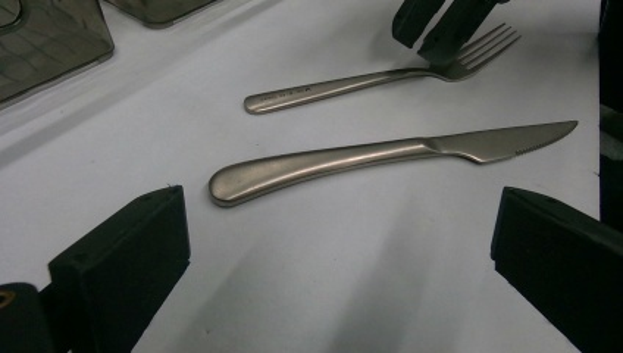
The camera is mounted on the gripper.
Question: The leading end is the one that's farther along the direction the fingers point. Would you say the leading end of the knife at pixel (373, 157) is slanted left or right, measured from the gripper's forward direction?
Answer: right

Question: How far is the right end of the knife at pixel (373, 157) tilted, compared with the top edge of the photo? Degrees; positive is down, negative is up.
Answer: -7

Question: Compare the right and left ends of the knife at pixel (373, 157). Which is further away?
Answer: the right end

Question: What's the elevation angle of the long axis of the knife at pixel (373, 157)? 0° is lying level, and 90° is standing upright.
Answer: 0 deg

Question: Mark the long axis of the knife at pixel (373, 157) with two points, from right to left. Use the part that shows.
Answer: (578, 131) and (207, 179)

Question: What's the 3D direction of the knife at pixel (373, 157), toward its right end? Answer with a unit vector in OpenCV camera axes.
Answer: [0.95, -0.13, 0.29]

